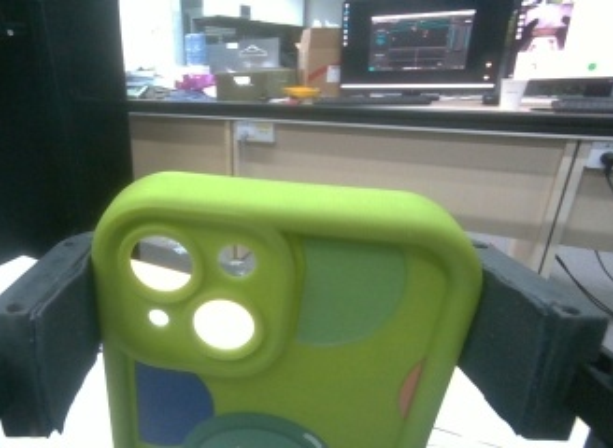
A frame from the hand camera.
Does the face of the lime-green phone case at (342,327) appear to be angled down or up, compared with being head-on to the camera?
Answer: down
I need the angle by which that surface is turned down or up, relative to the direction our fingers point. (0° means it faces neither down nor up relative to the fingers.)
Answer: 0 degrees
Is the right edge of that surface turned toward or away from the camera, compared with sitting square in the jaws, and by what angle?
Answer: 5 degrees toward the camera
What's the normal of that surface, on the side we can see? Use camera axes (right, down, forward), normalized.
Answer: [0.08, 0.30, -0.95]
